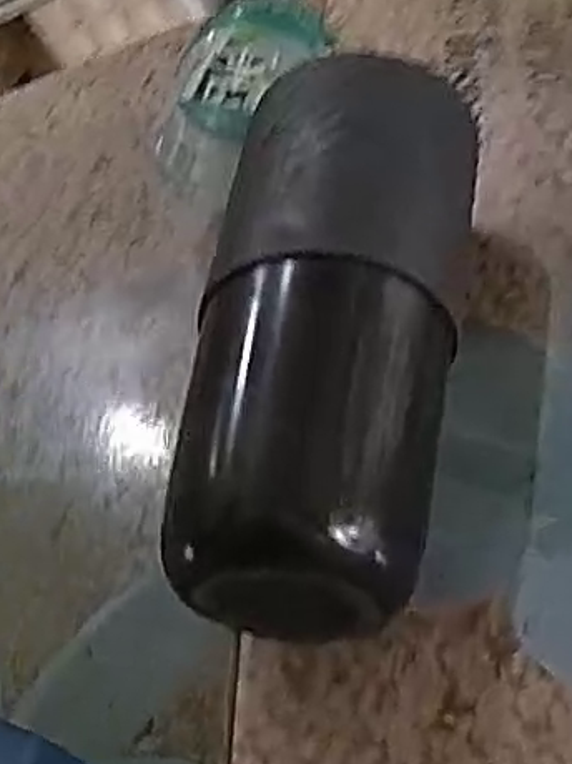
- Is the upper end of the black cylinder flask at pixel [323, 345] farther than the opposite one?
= yes
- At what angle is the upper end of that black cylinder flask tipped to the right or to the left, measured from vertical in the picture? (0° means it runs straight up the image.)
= 10 degrees to the right
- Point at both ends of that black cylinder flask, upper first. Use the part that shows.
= [382, 54] and [274, 641]
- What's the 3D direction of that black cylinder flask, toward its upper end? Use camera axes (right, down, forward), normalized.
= (0.15, -0.87, 0.47)
